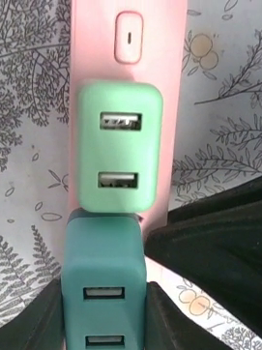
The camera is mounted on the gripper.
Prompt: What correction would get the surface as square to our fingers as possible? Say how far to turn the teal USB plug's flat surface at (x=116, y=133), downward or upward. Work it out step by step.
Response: Normal (right, down, forward): (0.11, 0.19, -0.98)
Fingers: (-0.03, -0.66, 0.75)
Result: Turn it 31° down.

